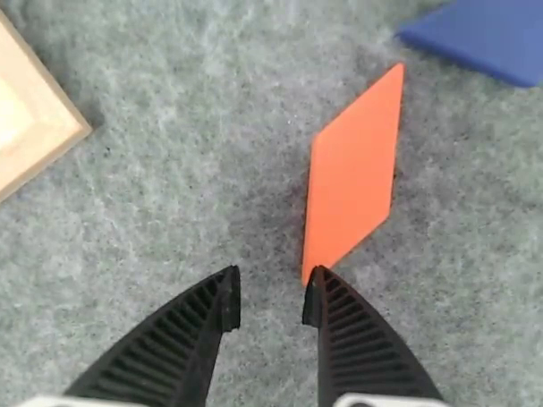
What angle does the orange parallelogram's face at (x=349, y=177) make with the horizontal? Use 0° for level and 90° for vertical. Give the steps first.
Normal (right, down, forward): x=0.06, y=0.11, z=-0.99
Up: x=0.05, y=0.10, z=-0.99
Result: 1 degree

